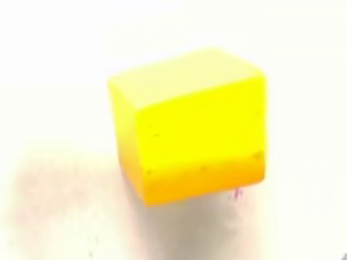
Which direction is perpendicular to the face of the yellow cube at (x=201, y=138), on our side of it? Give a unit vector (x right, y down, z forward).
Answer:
[0.34, 0.34, -0.88]
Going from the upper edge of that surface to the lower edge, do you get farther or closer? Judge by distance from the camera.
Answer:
farther
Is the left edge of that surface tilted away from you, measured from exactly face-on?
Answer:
no
